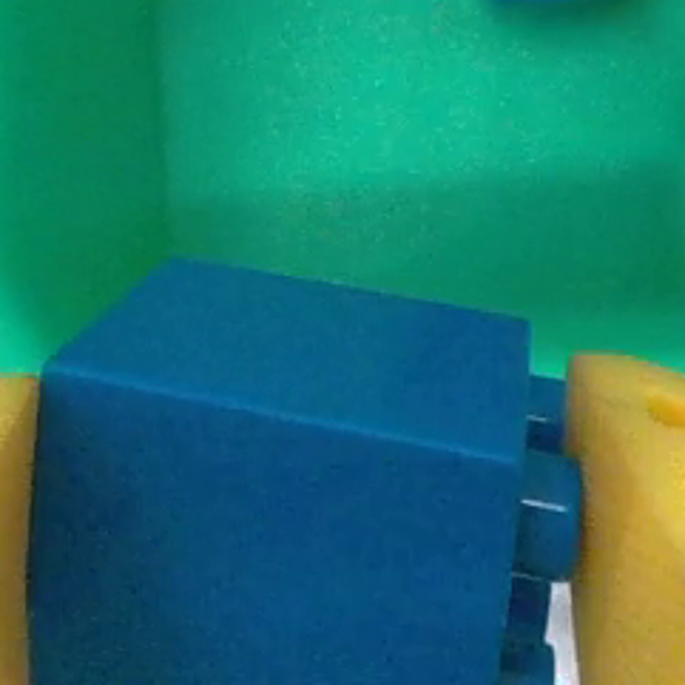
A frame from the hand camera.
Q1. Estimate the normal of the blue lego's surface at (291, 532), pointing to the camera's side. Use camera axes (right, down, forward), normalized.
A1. x=-0.15, y=0.43, z=-0.89

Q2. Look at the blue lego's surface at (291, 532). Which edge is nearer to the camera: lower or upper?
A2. The upper edge

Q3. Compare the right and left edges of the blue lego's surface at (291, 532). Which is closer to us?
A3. The right edge

